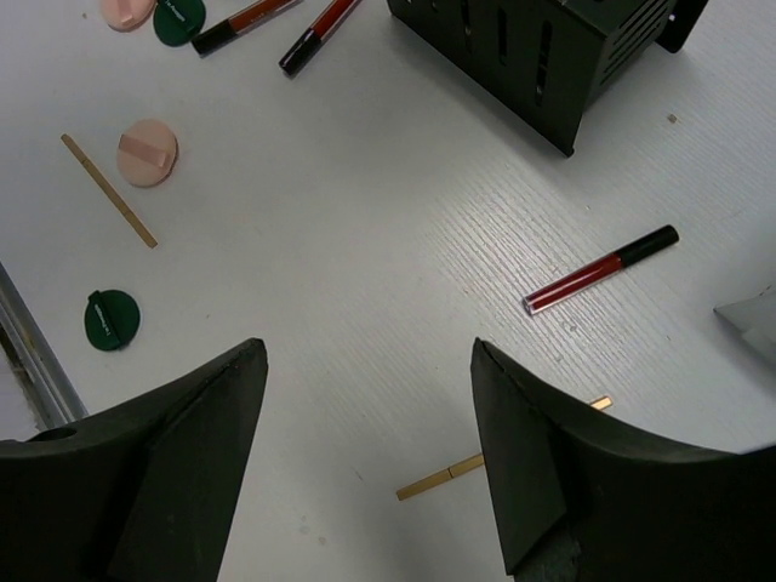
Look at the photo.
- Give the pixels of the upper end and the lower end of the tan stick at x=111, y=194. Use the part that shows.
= x=63, y=134 and x=154, y=246
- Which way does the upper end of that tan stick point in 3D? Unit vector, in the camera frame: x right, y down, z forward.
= [-0.68, -0.69, 0.27]
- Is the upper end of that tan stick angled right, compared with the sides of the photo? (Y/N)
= N
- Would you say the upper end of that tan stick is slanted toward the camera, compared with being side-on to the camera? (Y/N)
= N
